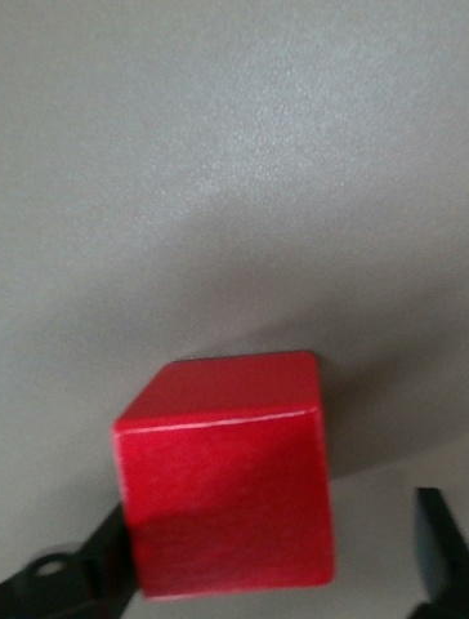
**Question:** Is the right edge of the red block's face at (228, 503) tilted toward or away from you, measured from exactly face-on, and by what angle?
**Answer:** Toward by 7°

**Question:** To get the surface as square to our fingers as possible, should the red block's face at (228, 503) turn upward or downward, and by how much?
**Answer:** Turn it up by 7°

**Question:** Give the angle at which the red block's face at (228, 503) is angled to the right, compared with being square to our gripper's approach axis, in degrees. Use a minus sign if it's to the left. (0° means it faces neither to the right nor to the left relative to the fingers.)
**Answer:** 3

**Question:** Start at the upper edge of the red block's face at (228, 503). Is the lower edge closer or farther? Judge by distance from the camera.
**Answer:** Farther

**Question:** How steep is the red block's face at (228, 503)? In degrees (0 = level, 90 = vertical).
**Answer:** 1°

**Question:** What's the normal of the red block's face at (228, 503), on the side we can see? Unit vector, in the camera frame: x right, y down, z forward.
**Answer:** (-0.12, 0.19, -0.97)

